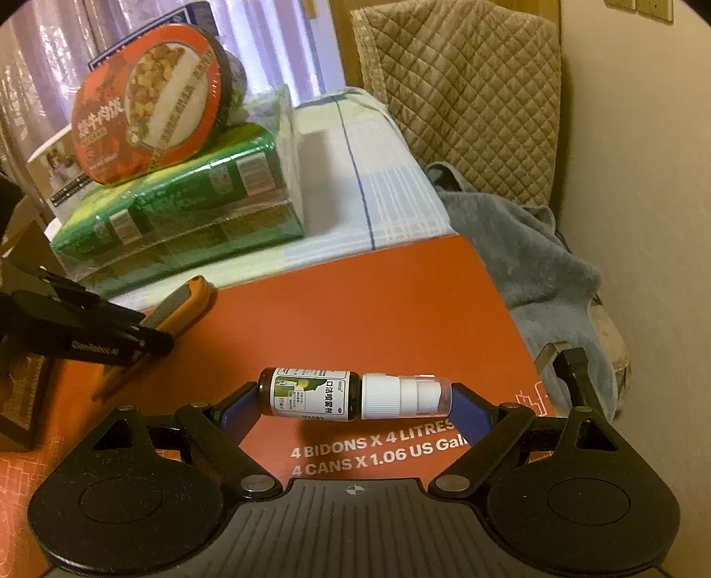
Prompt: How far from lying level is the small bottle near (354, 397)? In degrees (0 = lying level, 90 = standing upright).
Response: 12°.

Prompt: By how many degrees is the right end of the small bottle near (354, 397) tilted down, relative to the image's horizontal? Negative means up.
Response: 2

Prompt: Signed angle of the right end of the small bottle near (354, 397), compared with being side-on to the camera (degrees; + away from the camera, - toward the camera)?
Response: 2

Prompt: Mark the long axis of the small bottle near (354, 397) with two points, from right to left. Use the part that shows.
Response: (451, 397) and (257, 392)

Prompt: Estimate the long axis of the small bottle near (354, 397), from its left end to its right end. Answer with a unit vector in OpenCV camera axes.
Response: [1.00, 0.03, 0.02]

